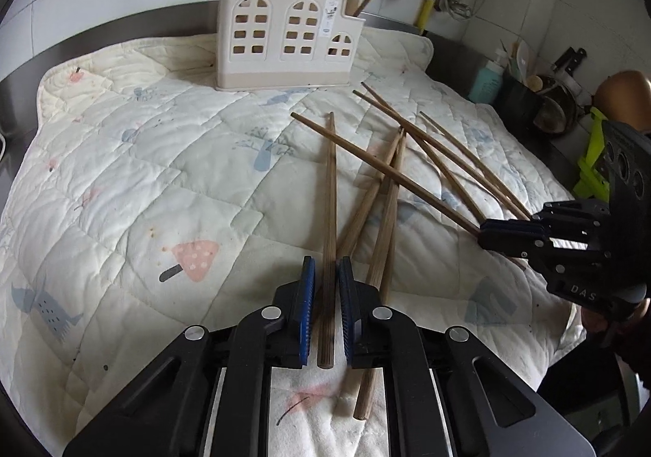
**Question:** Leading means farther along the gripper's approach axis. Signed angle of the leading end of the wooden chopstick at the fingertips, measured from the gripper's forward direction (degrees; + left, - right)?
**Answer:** -2

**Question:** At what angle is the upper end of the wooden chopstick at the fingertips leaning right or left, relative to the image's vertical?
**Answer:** 2° right.

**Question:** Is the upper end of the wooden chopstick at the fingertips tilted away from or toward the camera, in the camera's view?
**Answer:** Away from the camera.

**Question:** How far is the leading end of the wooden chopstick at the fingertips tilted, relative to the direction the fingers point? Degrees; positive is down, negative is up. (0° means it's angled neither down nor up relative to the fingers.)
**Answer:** -30

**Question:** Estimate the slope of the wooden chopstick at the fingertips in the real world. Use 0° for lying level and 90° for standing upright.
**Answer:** 1°.

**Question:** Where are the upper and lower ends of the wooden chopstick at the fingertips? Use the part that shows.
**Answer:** (332,141) and (326,368)

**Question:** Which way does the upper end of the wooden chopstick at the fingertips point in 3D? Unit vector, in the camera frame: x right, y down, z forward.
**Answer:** [0.03, -0.78, 0.62]

